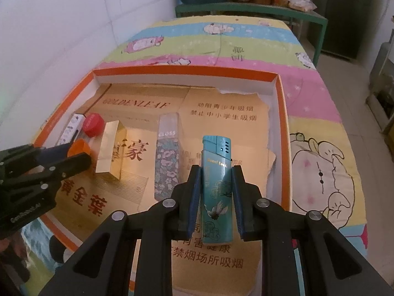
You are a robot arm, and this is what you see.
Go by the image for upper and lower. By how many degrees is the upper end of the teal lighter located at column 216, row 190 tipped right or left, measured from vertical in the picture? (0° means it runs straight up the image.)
0°
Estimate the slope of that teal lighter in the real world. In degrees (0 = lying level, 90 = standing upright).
16°
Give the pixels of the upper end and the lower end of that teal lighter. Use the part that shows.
column 216, row 135 and column 216, row 244
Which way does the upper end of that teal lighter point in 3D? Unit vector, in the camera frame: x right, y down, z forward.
[0.04, -0.95, 0.31]
